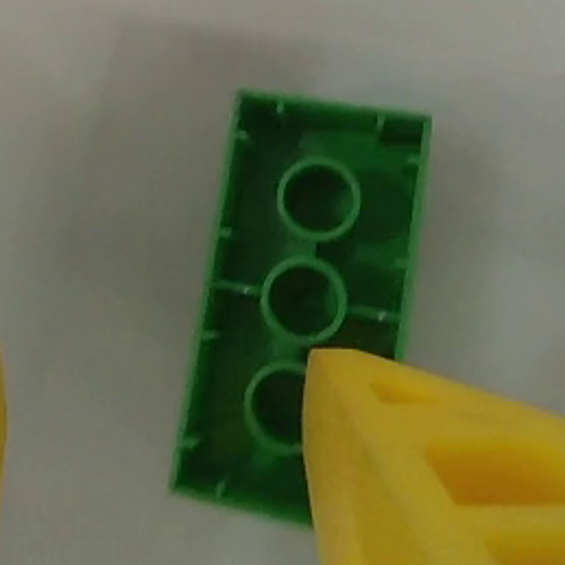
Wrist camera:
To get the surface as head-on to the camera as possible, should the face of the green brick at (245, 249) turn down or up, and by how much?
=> Turn it 3 degrees down.
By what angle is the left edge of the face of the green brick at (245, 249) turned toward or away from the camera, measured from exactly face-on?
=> 4 degrees away from the camera.
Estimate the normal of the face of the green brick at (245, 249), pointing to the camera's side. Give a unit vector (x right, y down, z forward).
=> x=-0.02, y=-0.02, z=-1.00
